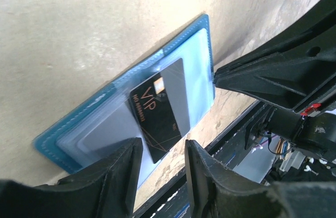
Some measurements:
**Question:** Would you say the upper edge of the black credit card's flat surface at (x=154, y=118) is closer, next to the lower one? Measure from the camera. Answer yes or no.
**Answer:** yes

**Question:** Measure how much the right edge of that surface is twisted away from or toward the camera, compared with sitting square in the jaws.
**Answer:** away by 46°

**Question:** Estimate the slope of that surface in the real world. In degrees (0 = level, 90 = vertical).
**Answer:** 2°

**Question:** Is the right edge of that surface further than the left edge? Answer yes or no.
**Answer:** yes

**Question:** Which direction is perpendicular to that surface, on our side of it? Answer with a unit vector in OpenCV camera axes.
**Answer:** (0.71, 0.36, -0.60)

